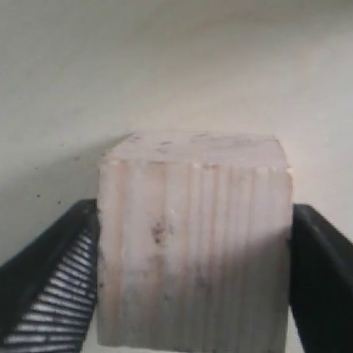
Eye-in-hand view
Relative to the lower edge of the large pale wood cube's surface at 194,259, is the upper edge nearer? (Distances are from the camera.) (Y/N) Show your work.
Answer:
Normal (right, down, forward): x=-0.11, y=0.17, z=-0.98
Result: Y
